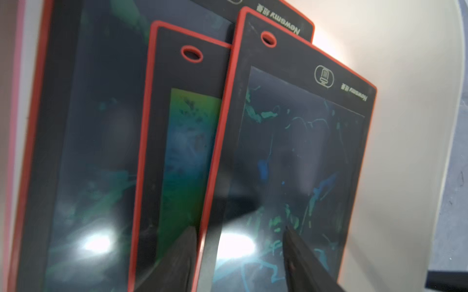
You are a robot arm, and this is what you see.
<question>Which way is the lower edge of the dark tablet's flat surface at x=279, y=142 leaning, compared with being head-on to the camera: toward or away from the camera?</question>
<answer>Away from the camera.</answer>
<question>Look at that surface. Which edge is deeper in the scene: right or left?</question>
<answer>The right edge.</answer>
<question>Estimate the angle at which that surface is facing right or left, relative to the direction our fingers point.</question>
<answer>Right by 22 deg.</answer>
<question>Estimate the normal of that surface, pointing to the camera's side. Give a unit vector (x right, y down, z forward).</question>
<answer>x=0.35, y=0.18, z=-0.92</answer>
